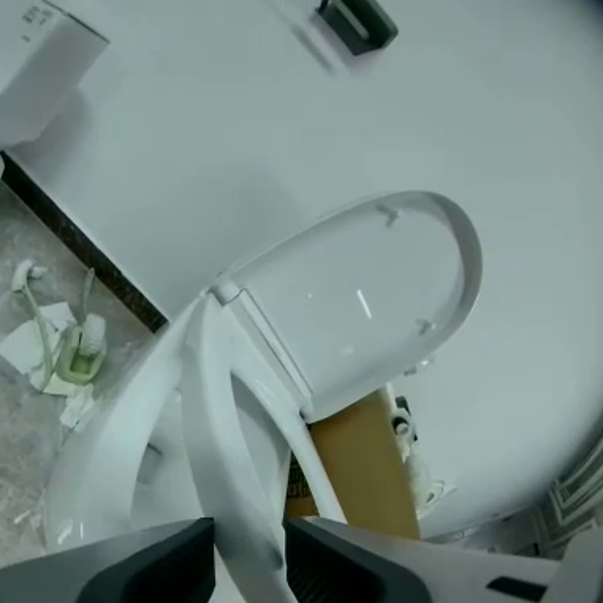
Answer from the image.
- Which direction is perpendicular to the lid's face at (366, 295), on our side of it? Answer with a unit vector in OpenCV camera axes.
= x=0.18, y=0.22, z=-0.96
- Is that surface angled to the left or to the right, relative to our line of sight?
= to the right
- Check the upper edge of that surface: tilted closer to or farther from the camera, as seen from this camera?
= closer to the camera
